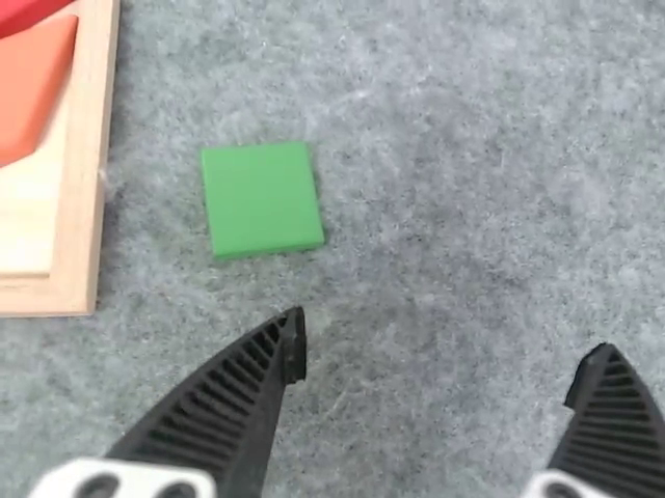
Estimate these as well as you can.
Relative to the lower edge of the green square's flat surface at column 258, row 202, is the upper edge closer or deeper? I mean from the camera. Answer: Deeper
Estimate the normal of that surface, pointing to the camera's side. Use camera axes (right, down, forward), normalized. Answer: [0.18, -0.24, -0.95]
